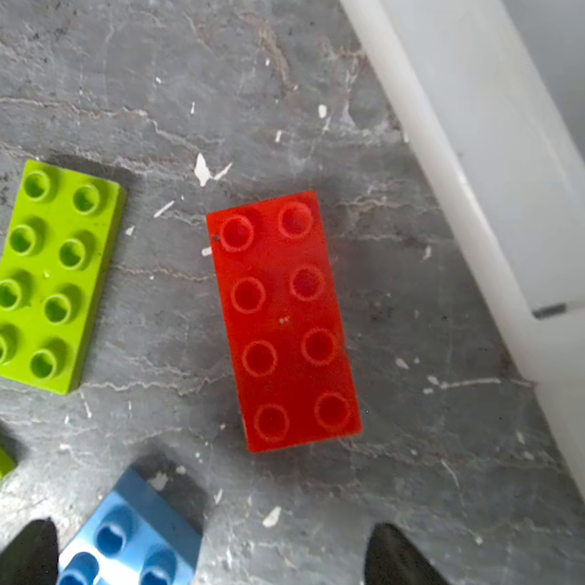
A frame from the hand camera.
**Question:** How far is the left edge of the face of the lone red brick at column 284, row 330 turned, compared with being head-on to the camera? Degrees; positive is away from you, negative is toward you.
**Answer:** -4

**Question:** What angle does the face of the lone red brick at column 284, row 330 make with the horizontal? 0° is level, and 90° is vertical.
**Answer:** 2 degrees

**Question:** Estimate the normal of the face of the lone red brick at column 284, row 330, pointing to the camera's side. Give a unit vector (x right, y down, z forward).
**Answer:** (0.08, -0.05, -1.00)

